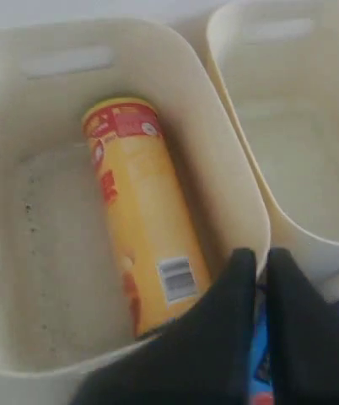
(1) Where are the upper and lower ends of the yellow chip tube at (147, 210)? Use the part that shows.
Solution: (115, 98) and (177, 321)
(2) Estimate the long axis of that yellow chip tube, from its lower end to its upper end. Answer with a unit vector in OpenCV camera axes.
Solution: [-0.25, -0.83, 0.50]
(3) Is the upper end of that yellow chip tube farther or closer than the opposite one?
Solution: Farther
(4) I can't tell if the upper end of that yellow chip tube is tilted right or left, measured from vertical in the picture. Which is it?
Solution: Left
